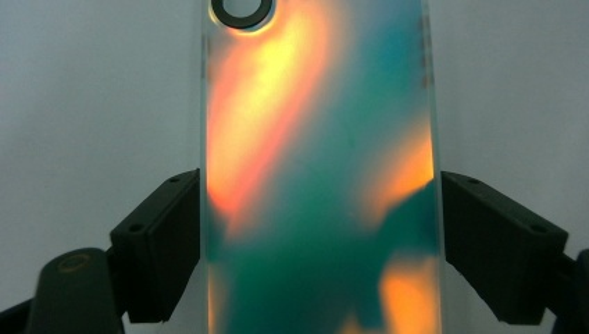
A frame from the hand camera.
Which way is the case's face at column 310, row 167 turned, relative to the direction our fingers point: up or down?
up

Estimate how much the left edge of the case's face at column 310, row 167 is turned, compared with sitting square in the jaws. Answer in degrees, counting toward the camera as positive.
0

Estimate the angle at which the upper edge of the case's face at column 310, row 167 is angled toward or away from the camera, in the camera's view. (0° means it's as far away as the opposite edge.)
4° away

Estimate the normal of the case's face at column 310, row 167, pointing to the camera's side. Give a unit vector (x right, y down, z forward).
x=-0.01, y=-0.07, z=-1.00

